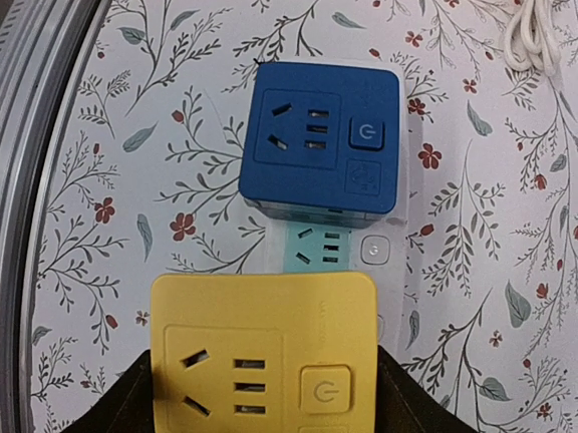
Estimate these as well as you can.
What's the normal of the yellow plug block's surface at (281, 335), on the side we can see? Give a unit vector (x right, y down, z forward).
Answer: (-0.07, -0.15, -0.99)
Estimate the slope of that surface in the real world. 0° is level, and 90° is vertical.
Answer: 2°
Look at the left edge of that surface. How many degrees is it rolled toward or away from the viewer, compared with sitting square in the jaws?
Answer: away from the viewer by 9°
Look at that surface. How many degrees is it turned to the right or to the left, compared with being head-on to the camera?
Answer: to the left by 5°
